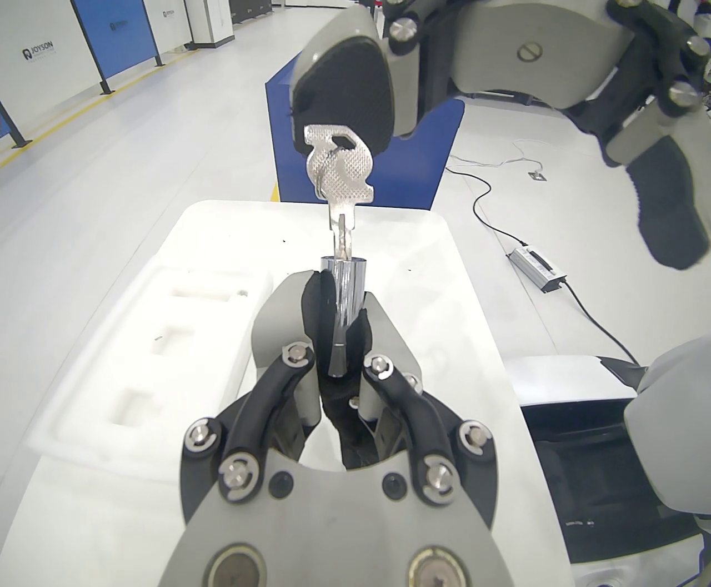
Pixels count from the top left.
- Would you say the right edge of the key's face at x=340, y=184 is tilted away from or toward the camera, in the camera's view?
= away
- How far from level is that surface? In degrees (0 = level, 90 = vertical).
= 57°
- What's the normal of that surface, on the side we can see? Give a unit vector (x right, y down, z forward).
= [0.20, 0.28, -0.94]
